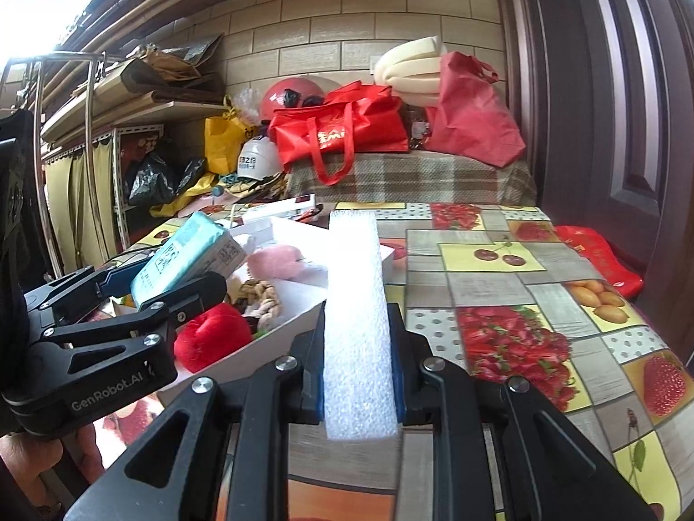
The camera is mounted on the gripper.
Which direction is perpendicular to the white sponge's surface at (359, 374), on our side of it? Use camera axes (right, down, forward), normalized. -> x=-0.06, y=-0.60, z=-0.80
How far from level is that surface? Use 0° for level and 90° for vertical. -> 27 degrees
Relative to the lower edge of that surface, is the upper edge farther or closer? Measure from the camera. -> farther
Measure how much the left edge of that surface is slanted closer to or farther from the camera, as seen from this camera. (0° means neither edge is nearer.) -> 1 degree farther
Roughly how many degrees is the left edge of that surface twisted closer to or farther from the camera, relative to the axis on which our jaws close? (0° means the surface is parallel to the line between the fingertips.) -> 1 degree farther
